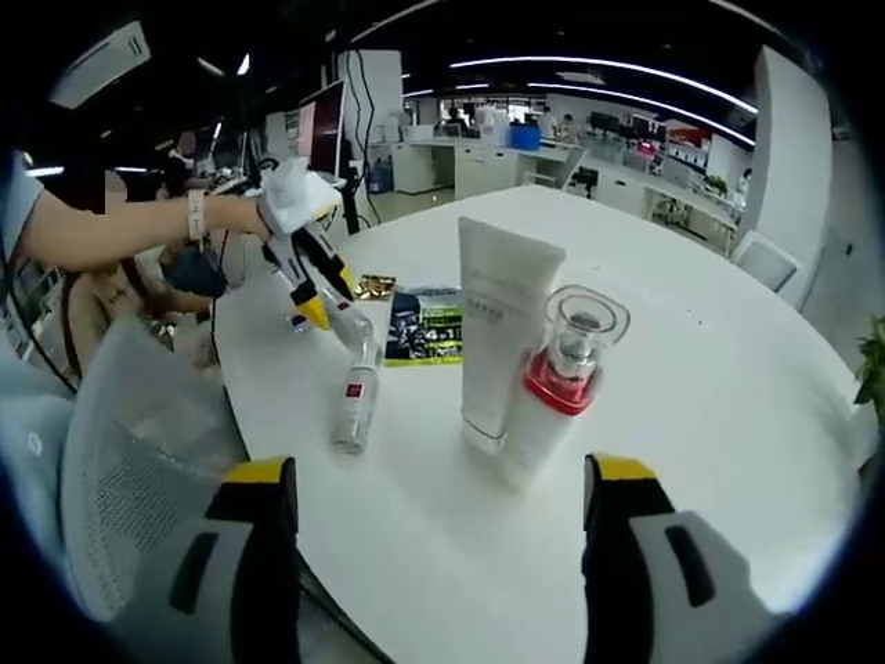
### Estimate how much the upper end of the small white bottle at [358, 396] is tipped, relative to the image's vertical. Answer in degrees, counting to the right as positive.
12

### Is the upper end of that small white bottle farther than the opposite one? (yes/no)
yes

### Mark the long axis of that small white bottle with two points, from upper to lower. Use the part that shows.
[371, 340] and [347, 453]

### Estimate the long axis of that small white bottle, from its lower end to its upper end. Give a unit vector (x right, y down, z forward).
x=-0.02, y=-0.64, z=0.76

